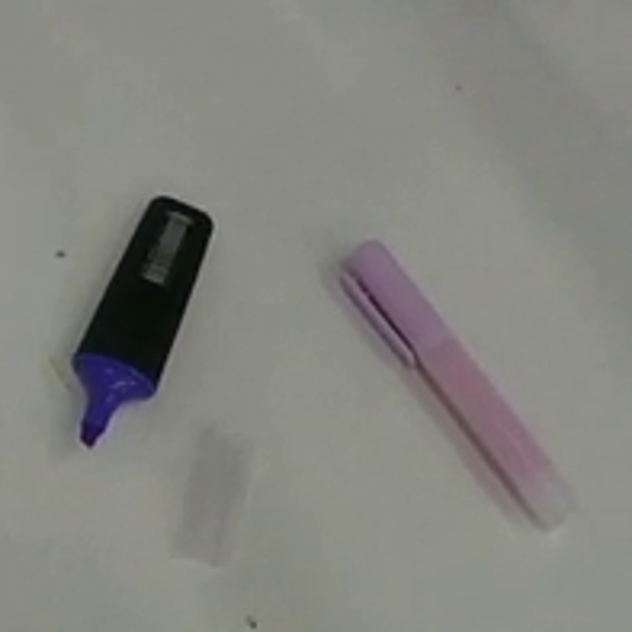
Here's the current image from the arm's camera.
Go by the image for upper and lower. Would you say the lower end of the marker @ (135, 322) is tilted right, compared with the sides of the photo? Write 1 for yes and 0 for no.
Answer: 0
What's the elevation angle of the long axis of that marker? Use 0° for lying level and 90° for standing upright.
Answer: 1°
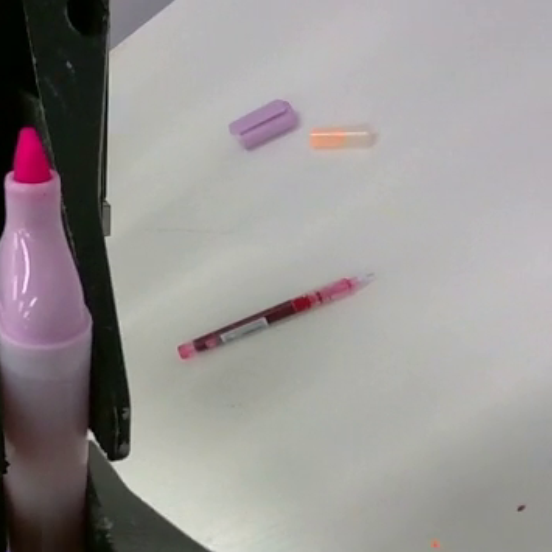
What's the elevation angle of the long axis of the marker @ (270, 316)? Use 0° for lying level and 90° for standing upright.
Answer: 0°
